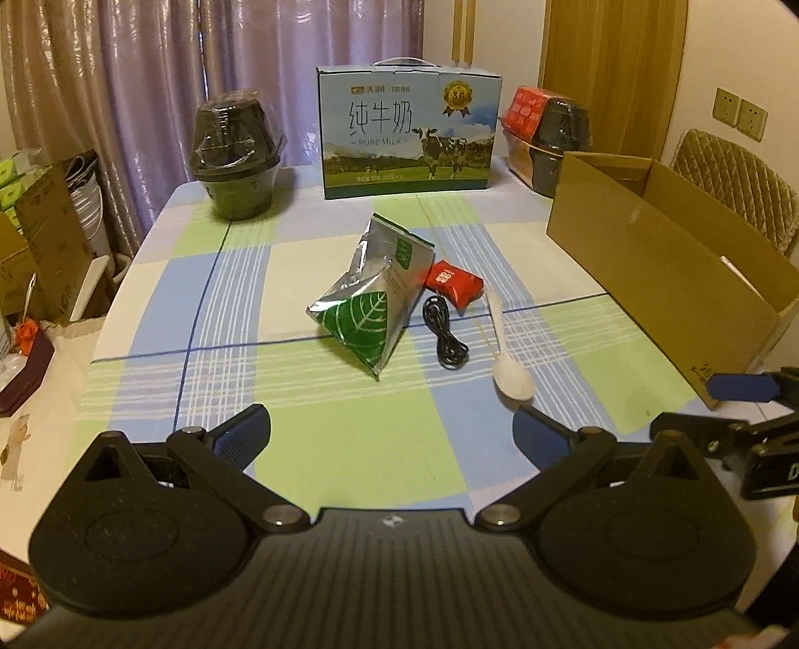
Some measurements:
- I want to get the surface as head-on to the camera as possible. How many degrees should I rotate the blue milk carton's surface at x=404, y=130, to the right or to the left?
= turn it left by 15 degrees
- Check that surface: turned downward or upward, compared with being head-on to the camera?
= down
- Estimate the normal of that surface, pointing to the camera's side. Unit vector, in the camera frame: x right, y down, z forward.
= (0.24, 0.69, -0.69)
